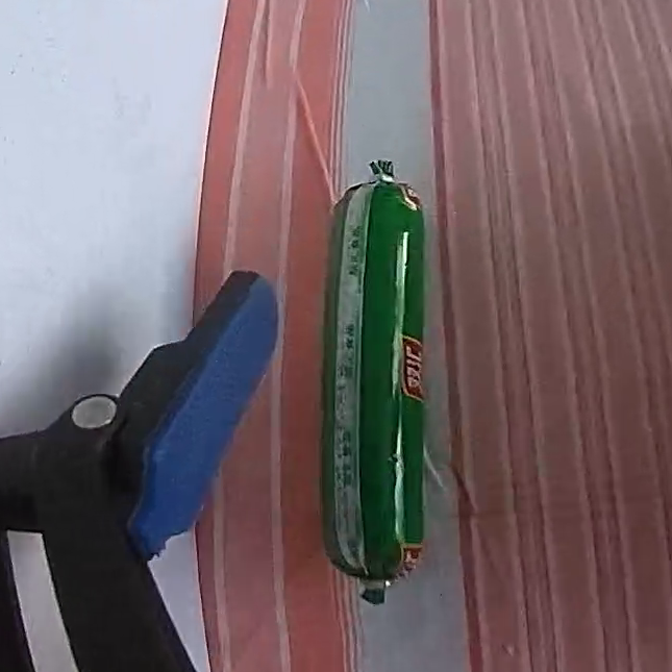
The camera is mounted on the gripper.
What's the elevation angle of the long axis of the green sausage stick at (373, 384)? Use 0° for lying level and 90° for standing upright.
0 deg.
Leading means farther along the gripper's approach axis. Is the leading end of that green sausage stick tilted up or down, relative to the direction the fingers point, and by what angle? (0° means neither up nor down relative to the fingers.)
Up by 43 deg.
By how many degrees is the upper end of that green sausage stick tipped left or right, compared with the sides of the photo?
Right by 1 deg.
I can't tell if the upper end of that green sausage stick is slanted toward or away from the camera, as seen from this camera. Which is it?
Away.
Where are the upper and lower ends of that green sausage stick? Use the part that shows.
(382, 160) and (373, 603)
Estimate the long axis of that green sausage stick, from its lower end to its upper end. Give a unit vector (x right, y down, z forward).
(0.06, -0.98, 0.20)
